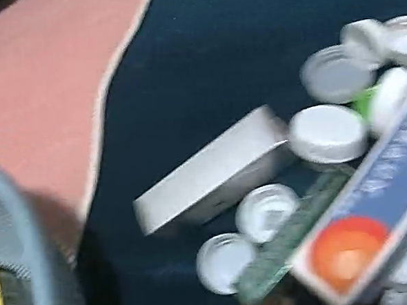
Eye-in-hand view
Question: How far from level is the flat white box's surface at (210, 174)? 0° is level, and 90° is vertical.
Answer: 10°.

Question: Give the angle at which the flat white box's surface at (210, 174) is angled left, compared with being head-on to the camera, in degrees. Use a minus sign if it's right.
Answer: 32

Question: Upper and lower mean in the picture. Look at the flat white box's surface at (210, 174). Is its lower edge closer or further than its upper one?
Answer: Closer.

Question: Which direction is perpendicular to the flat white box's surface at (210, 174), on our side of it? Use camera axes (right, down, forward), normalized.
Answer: x=-0.52, y=-0.34, z=-0.78

